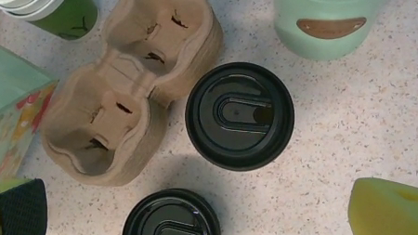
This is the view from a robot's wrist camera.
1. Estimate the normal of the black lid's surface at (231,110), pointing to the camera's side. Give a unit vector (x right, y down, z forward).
(-0.20, -0.20, -0.96)
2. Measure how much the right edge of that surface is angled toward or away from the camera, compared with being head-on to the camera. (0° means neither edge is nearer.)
toward by 8°
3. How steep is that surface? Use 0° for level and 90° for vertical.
1°
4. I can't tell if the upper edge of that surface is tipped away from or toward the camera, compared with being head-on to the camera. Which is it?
away
